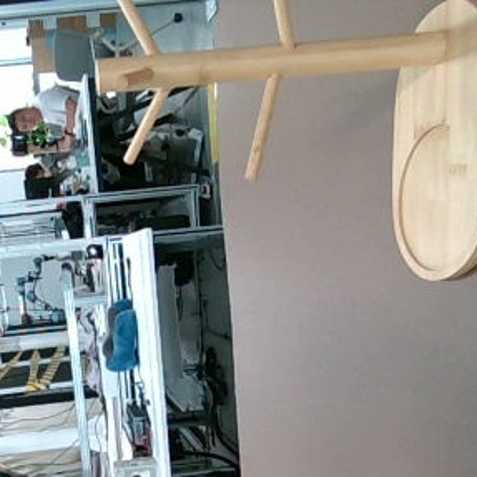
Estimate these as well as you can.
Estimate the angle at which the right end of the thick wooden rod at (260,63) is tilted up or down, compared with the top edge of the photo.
5° up
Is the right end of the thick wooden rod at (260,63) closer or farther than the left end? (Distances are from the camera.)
Farther
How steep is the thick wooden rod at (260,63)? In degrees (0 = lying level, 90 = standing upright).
89°
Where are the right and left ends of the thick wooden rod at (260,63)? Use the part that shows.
(445,49) and (97,77)
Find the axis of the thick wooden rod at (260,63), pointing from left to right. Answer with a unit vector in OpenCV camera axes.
(0.95, -0.07, 0.30)
